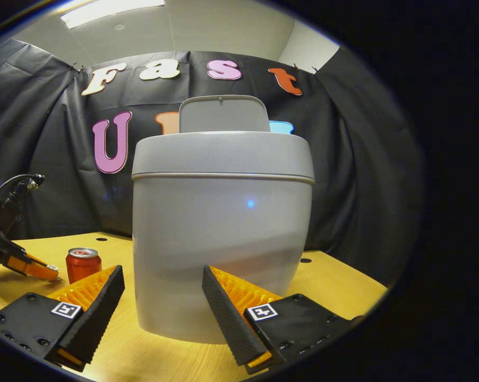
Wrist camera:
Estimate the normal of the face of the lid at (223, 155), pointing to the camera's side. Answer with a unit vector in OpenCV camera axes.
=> [0.16, -0.03, -0.99]
